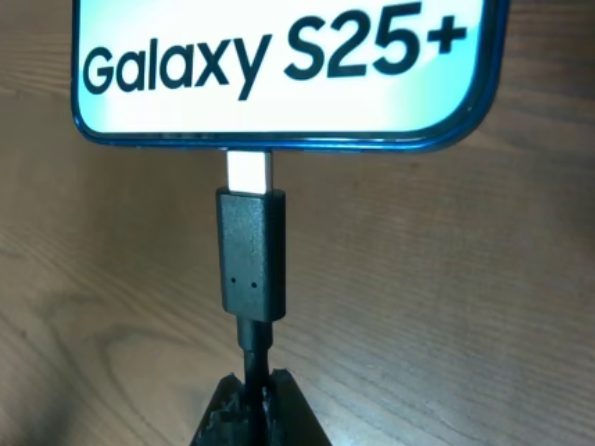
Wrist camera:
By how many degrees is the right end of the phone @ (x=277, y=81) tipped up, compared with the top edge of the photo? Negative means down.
-1
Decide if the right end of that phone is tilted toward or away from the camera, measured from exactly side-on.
Toward the camera.
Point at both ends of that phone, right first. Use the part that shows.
(x=497, y=84) and (x=69, y=79)
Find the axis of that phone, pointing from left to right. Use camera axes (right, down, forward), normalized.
[0.93, 0.15, -0.34]
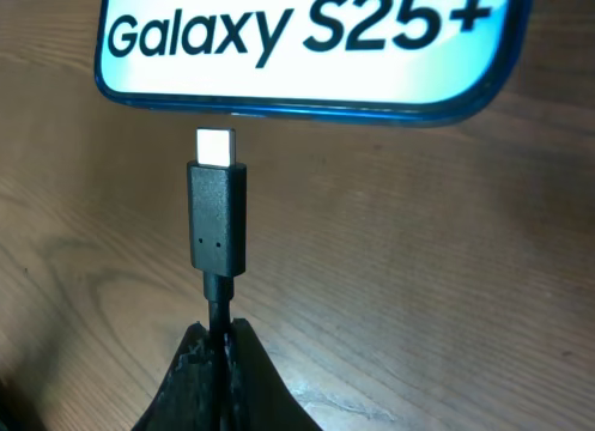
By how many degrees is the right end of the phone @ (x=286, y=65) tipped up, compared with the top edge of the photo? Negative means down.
-2
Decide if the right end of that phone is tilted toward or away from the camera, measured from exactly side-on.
Toward the camera.
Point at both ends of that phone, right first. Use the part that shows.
(x=512, y=75) and (x=94, y=57)
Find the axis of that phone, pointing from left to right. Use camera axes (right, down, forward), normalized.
[0.92, 0.24, -0.32]
